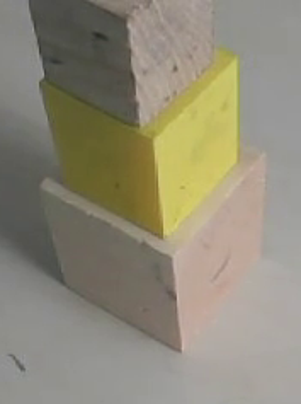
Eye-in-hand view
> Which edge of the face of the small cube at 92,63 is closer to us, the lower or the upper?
upper
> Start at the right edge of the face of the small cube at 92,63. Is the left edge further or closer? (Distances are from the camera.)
further
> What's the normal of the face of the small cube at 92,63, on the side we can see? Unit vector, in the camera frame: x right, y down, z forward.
x=-0.58, y=0.61, z=-0.55
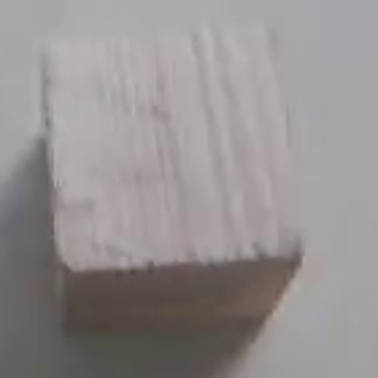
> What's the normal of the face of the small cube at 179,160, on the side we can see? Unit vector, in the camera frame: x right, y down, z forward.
x=0.09, y=-0.35, z=-0.93
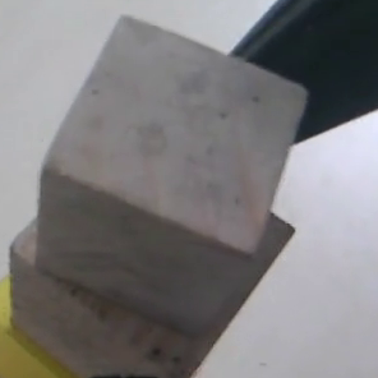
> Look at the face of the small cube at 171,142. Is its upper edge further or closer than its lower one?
further
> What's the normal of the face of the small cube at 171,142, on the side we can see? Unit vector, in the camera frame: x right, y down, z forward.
x=0.15, y=-0.52, z=-0.84
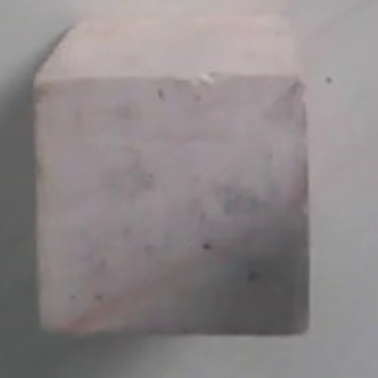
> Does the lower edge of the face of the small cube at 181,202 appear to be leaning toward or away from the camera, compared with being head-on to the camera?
away
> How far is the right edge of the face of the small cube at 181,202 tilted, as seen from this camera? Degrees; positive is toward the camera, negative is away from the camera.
5
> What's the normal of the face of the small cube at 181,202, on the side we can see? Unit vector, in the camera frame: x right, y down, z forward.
x=-0.08, y=0.35, z=-0.93
